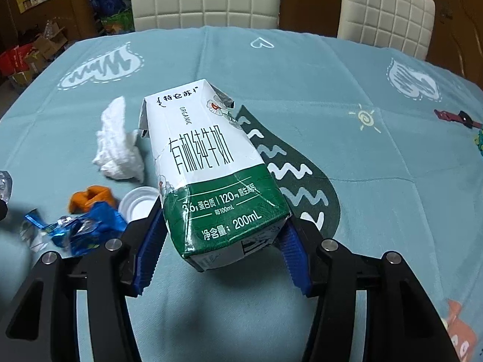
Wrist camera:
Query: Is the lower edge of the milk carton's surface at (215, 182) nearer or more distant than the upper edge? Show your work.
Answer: Normal (right, down, forward): (0.08, -0.48, -0.87)
Result: nearer
